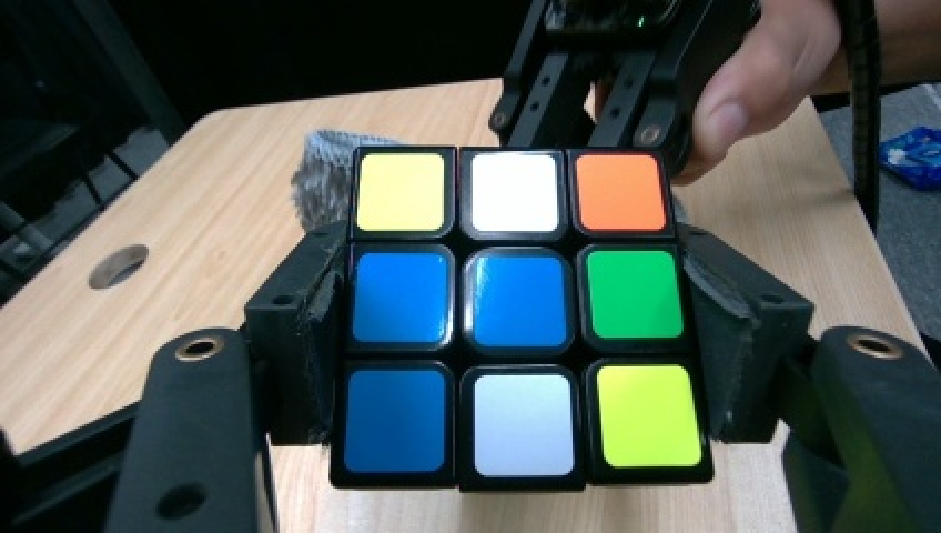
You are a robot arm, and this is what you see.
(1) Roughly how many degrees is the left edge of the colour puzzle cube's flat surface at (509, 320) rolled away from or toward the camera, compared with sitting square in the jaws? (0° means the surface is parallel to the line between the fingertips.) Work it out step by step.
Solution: Normal (right, down, forward): [0.00, -0.38, -0.92]
Line between the fingertips: [1.00, 0.00, 0.00]
Result: 0 degrees
